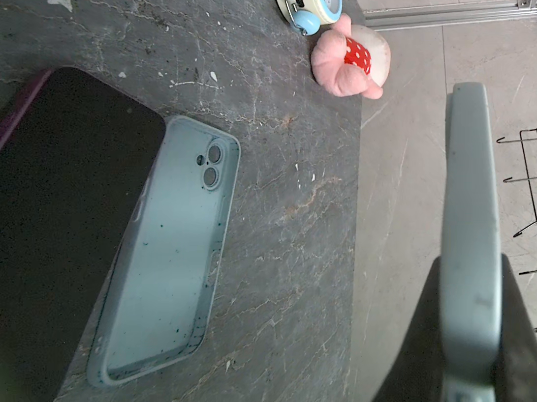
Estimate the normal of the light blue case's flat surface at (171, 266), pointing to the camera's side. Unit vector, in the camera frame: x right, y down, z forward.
x=0.85, y=-0.01, z=-0.53
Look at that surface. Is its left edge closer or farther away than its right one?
Closer
